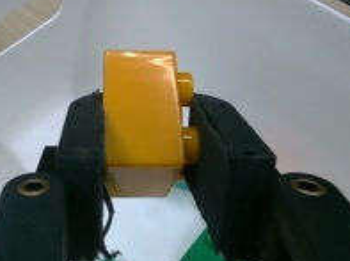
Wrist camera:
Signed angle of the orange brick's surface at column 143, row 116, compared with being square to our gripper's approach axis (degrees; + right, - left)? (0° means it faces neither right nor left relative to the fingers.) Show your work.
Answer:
Normal (right, down, forward): x=0.14, y=-0.29, z=-0.95
Fingers: x=-0.15, y=-0.38, z=0.91
Result: -1
